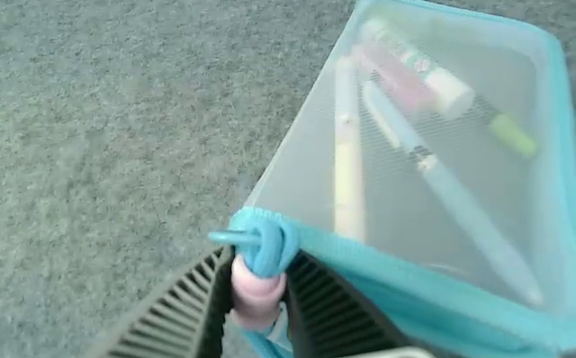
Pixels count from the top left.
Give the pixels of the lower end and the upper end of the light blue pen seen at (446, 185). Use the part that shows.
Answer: (540, 305) and (365, 82)
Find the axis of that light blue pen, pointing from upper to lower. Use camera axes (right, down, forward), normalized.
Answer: [0.40, 0.76, -0.52]
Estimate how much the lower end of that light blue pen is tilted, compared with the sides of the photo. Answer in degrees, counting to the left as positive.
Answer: -38
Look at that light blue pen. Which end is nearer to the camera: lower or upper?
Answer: lower
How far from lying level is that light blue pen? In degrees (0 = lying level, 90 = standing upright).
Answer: 0°
